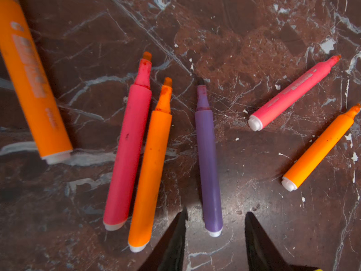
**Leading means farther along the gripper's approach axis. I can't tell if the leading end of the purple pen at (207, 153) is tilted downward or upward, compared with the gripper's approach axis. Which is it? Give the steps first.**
Ends: upper (200, 77); lower (214, 237)
Axis, lower to upper (right, down, forward): x=-0.10, y=-1.00, z=-0.03
Fingers: x=0.19, y=-0.46, z=0.87
Result: Up

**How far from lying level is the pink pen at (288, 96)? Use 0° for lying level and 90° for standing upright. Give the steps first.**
Ends: right (339, 55); left (250, 127)
Axis, left to right (right, down, forward): x=0.81, y=-0.58, z=0.01
Up: x=0.03, y=0.03, z=-1.00
Result: 0 degrees

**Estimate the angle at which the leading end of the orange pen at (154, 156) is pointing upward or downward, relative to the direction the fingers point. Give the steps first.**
Ends: upper (168, 77); lower (136, 252)
Axis, lower to upper (right, down, forward): x=0.19, y=-0.98, z=-0.01
Fingers: x=0.19, y=-0.46, z=0.87
Result: 61 degrees up

